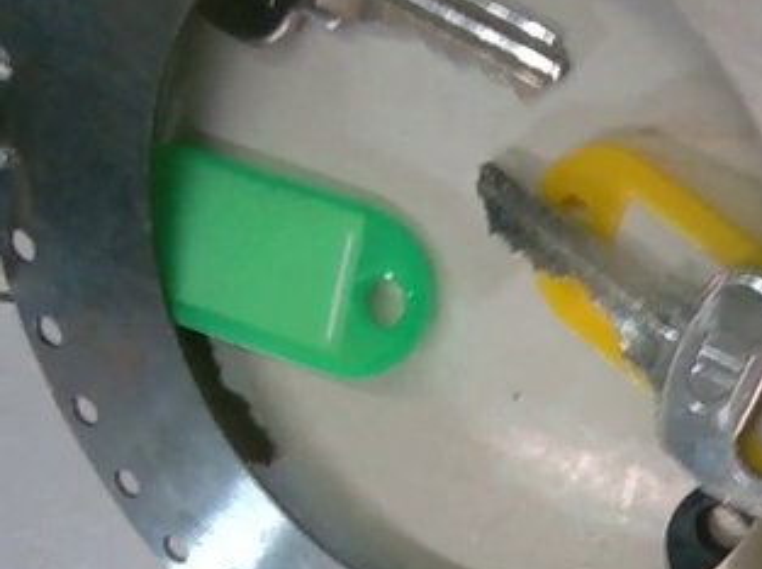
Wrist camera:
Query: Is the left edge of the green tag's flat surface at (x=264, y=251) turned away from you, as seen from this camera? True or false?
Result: true
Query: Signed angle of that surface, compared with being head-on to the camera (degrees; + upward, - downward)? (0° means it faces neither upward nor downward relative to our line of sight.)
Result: -4
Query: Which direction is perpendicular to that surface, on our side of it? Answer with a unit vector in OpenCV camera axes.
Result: [-0.56, 0.07, -0.82]
